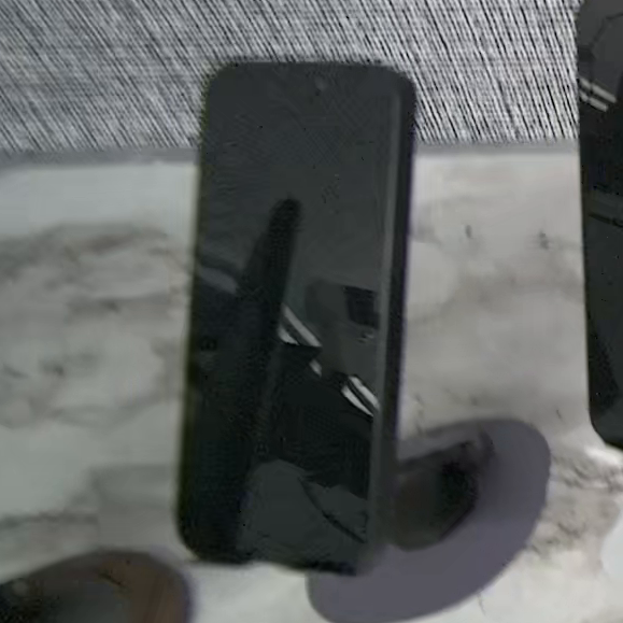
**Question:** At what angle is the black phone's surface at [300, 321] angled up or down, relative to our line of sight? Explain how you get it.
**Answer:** Normal (right, down, forward): (-0.76, 0.00, -0.65)
Result: Down by 1 deg

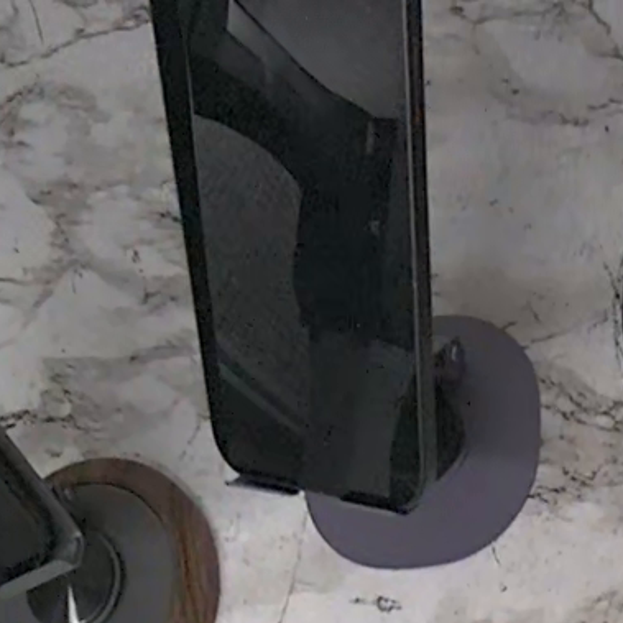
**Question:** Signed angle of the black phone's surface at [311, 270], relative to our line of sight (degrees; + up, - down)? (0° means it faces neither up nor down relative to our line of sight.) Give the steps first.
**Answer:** Normal (right, down, forward): (-0.58, 0.18, -0.80)
Result: -11

